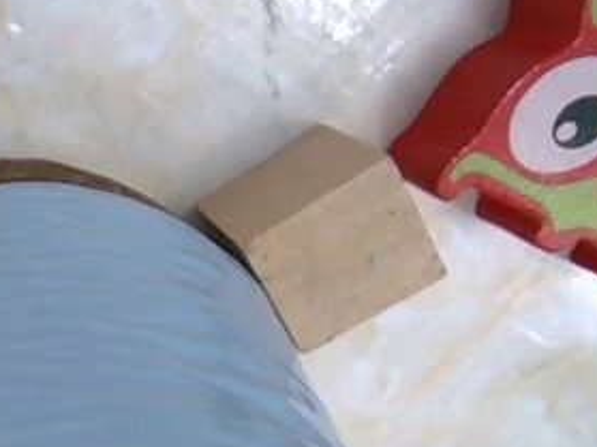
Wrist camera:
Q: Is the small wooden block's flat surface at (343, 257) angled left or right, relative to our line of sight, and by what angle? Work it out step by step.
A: Normal (right, down, forward): (0.36, 0.22, -0.91)
Result: 24° right.
